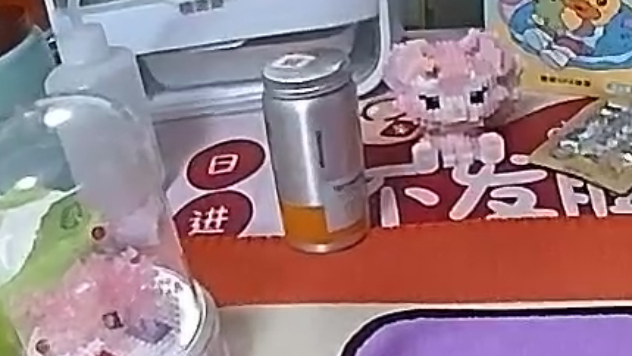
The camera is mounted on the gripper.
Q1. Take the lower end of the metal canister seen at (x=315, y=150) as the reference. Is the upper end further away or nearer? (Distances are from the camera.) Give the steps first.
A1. Ends: upper (x=300, y=50); lower (x=331, y=250)
Axis, lower to upper (right, down, forward): [-0.15, -0.89, -0.42]
Result: nearer

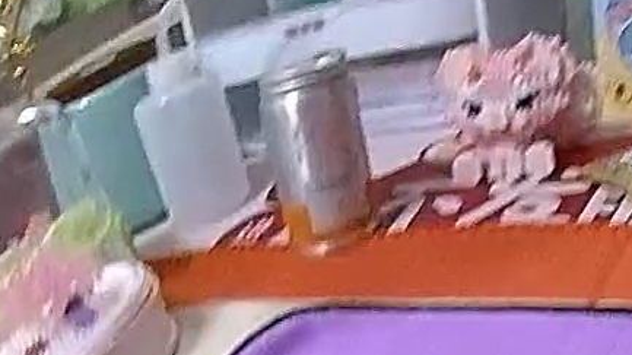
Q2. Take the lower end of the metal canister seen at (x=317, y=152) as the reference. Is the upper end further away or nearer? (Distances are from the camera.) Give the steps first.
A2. Ends: upper (x=304, y=57); lower (x=334, y=248)
Axis, lower to upper (right, down, forward): [-0.22, -0.95, -0.22]
Result: nearer

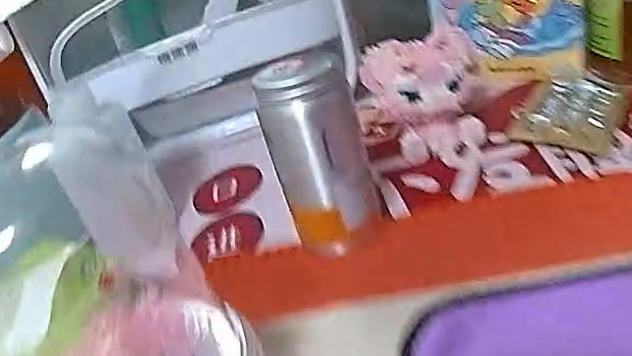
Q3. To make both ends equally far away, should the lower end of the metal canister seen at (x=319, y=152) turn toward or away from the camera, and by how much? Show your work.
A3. Ends: lower (x=347, y=249); upper (x=291, y=56)
Axis, upper to lower (right, down, forward): [0.27, 0.88, 0.40]
Result: turn it 22° toward the camera

